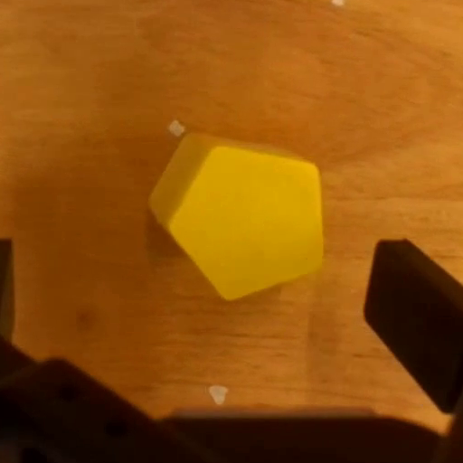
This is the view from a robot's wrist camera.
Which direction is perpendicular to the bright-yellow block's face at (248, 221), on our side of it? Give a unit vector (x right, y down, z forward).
[0.22, 0.27, -0.94]
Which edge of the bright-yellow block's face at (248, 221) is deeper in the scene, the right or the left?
The right edge
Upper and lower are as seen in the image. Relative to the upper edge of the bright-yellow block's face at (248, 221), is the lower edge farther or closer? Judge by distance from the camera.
Farther
